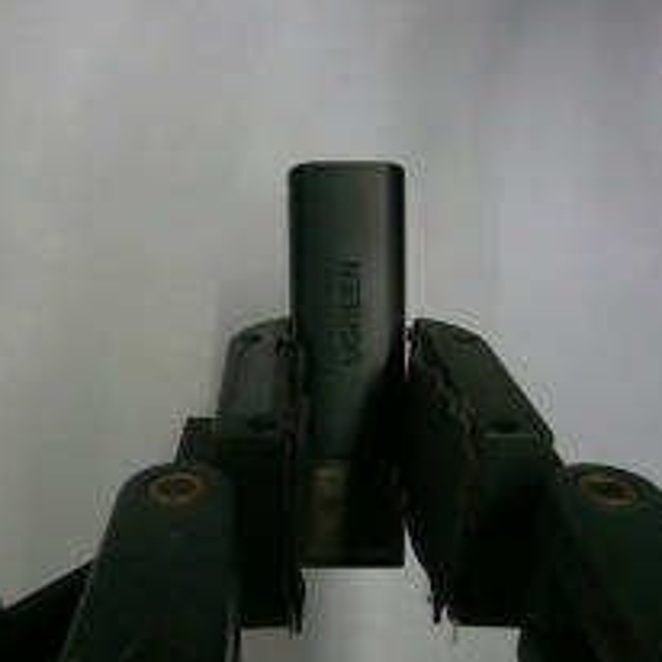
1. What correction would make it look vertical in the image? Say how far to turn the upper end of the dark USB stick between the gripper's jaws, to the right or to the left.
0 degrees
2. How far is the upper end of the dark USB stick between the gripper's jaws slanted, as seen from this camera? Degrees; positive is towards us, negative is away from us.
-2
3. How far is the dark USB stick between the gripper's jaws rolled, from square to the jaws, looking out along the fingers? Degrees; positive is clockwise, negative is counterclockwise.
0
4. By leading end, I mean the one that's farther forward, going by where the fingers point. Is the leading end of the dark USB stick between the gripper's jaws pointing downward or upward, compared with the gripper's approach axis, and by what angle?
70 degrees up
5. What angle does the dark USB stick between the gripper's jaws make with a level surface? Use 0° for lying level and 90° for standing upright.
7 degrees
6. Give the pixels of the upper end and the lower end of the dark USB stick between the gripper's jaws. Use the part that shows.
352,164 and 353,565
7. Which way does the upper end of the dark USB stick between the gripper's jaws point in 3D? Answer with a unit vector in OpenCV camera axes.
[0.00, -1.00, 0.08]
